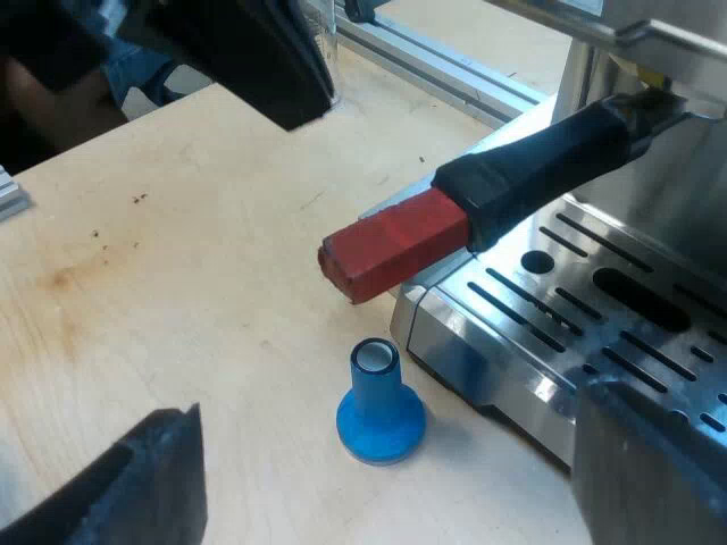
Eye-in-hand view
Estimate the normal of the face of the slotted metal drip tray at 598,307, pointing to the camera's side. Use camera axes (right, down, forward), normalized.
[-0.08, -0.68, -0.73]
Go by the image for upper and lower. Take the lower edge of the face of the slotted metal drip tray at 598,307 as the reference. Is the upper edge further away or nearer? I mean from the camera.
further away
